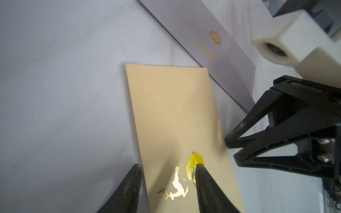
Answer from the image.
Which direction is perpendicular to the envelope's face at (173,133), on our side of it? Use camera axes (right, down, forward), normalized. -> x=0.48, y=-0.21, z=-0.85
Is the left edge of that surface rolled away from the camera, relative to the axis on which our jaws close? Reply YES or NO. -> NO
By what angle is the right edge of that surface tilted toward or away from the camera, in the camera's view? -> Away by 30 degrees
